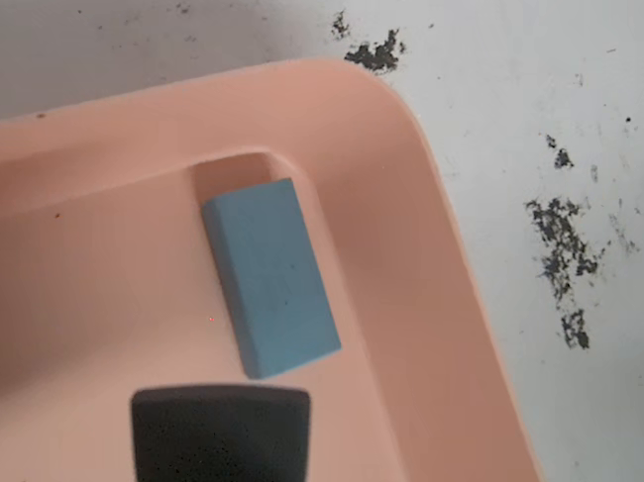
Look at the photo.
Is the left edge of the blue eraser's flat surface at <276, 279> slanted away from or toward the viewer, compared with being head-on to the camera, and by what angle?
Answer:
Toward the viewer by 27°
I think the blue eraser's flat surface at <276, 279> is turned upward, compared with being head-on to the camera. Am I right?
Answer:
Yes
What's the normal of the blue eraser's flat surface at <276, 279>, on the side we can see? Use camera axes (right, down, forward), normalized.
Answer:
x=0.50, y=-0.18, z=-0.84
